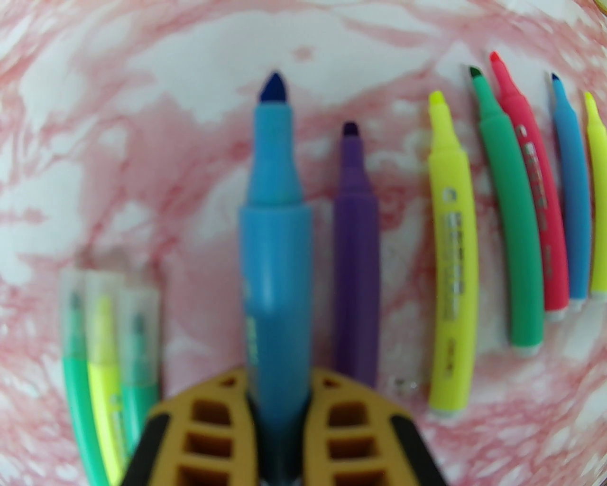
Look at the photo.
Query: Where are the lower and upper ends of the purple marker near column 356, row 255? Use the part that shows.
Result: column 352, row 387 and column 350, row 121
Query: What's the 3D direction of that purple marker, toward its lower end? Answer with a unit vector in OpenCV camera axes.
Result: x=-0.01, y=0.99, z=-0.13
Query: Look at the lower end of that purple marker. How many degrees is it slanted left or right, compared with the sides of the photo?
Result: 0°.
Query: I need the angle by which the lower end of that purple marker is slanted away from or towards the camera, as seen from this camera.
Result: Towards by 7°.
